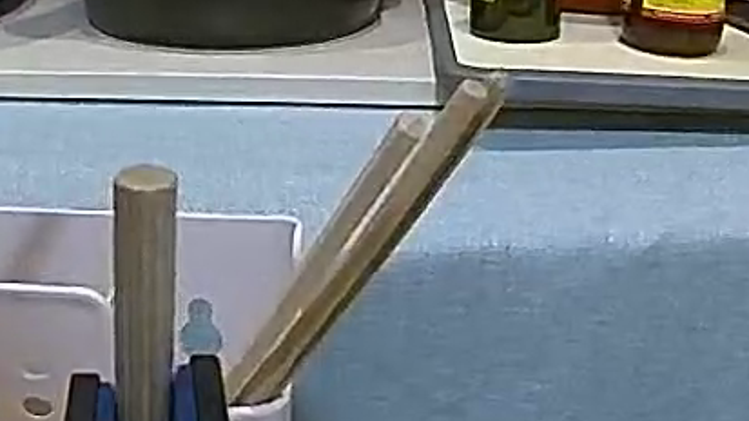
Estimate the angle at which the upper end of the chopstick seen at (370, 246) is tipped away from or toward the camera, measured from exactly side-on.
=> 43° toward.
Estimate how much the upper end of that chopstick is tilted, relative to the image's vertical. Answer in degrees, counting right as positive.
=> 37
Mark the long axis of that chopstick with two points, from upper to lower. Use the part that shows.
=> (491, 79) and (245, 410)
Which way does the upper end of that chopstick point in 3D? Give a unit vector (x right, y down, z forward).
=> (0.45, -0.62, -0.64)
